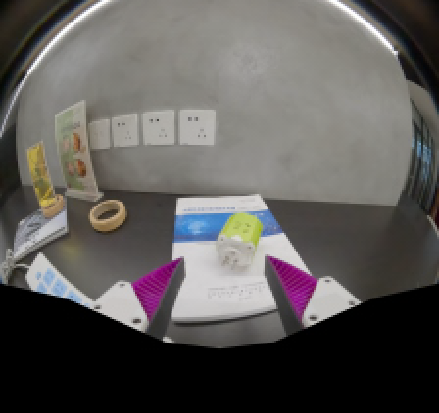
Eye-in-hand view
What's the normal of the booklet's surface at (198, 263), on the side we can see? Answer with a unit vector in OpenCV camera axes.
x=0.03, y=-0.82, z=-0.57

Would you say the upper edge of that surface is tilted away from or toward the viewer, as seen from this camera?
away from the viewer

